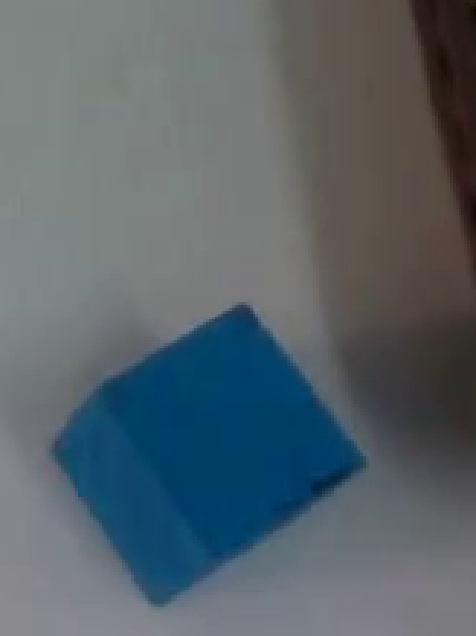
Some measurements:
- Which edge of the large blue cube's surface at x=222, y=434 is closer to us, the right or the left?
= The left edge.
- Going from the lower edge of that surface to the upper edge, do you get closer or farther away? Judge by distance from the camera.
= Farther away.
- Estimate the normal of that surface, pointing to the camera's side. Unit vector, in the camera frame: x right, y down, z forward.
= x=0.28, y=-0.38, z=-0.88
